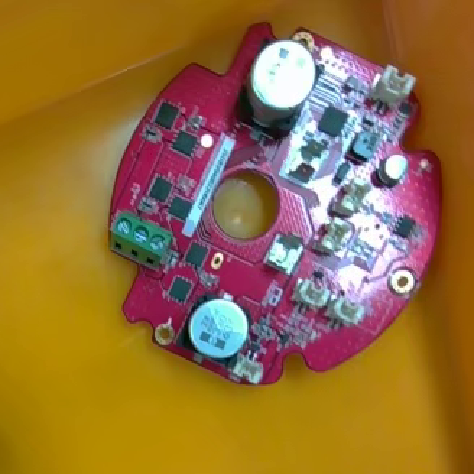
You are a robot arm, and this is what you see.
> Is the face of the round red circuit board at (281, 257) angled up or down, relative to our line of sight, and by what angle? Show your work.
Normal (right, down, forward): x=0.12, y=-0.13, z=-0.98
Result: 5° up.
